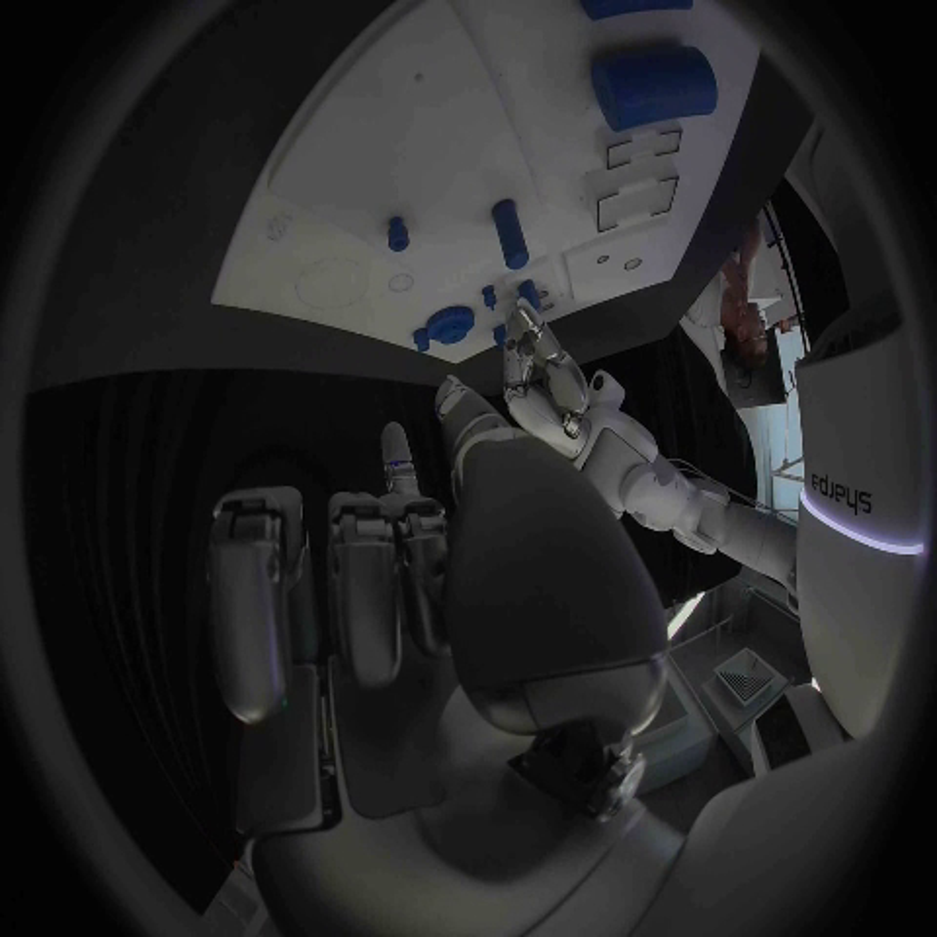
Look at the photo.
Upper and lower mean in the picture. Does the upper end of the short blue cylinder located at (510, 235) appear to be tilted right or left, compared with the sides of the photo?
Left.
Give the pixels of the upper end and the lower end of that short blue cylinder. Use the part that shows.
(501, 201) and (519, 268)
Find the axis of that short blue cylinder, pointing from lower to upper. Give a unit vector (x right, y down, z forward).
x=-0.22, y=-0.97, z=-0.11
